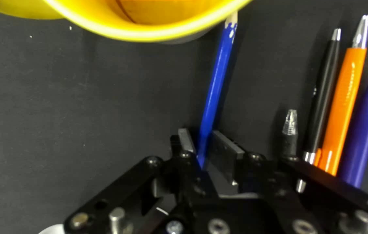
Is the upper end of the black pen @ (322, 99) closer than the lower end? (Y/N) Y
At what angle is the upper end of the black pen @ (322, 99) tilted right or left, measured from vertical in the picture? 12 degrees right
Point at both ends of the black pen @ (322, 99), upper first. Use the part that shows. (337, 28) and (309, 163)
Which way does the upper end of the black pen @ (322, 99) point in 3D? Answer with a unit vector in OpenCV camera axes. x=0.05, y=-0.97, z=-0.26
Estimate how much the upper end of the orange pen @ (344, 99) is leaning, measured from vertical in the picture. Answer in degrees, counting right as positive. 15
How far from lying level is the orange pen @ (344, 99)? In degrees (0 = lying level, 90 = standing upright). 3 degrees
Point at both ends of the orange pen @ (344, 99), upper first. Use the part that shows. (366, 15) and (325, 172)
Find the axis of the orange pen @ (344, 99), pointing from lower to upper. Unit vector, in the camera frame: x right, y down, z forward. x=0.07, y=-0.97, z=-0.24
